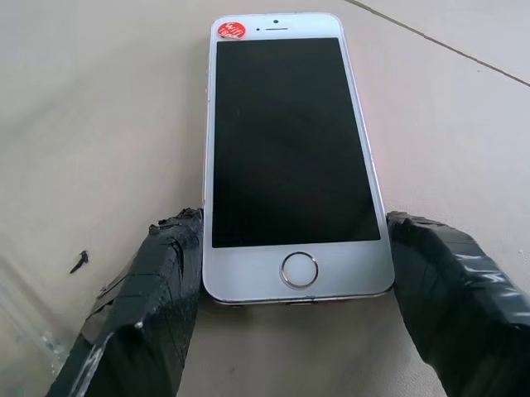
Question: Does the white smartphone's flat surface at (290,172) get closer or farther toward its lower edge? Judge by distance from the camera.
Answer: Closer

